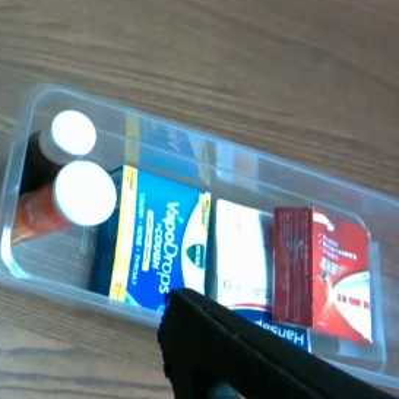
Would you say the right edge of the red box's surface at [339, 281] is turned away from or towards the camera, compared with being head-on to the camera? Away.
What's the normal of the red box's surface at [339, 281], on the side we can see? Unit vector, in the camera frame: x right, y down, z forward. (0.76, -0.14, -0.64)
